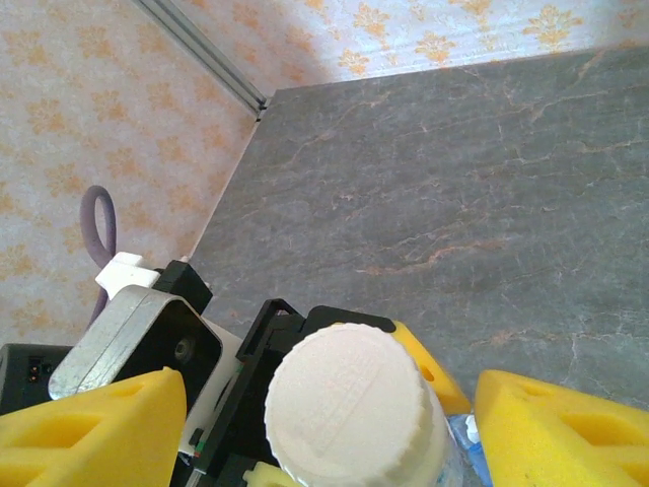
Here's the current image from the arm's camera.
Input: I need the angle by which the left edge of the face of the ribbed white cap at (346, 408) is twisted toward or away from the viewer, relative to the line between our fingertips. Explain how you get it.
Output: Normal (right, down, forward): (-0.28, -0.62, -0.73)
Line between the fingertips: (1.00, 0.00, -0.01)
Result: away by 16°
